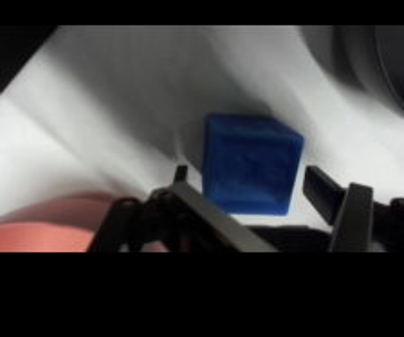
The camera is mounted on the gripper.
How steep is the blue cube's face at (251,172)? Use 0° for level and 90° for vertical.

2 degrees

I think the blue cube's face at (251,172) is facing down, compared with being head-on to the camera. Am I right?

Yes

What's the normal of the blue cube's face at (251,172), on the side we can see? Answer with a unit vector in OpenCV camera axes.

(0.00, 0.37, -0.93)

